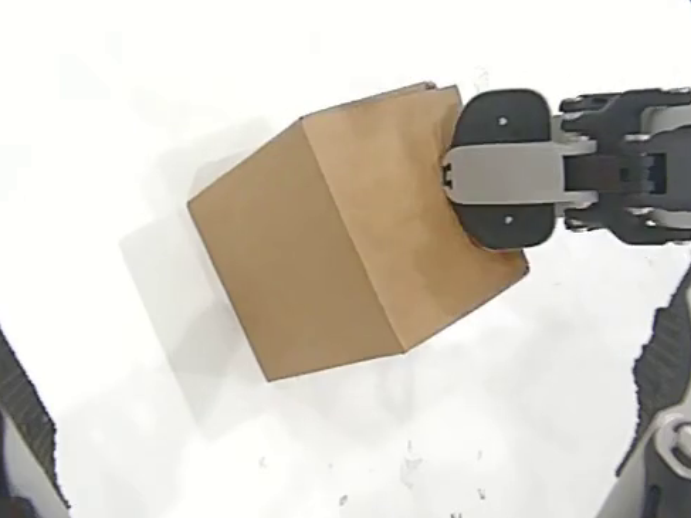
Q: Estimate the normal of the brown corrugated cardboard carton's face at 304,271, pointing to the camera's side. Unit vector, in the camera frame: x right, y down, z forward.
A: (-0.63, 0.34, -0.70)
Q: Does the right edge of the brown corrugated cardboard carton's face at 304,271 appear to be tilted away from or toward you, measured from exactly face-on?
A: Toward.
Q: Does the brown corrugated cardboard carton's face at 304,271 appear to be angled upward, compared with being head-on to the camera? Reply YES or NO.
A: NO
